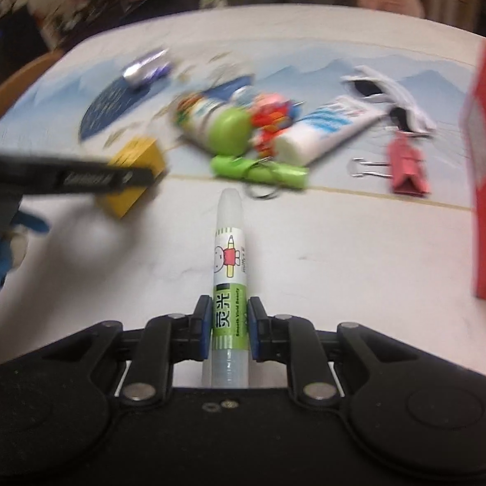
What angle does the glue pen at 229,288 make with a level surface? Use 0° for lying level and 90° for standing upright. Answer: 5°.
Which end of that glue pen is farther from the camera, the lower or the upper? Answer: Upper.
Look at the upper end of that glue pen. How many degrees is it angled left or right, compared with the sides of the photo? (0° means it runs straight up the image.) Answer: 1° left.
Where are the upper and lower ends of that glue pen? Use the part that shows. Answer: 228,188 and 230,387
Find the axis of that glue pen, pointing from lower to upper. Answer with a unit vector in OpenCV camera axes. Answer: [-0.03, -0.83, 0.56]
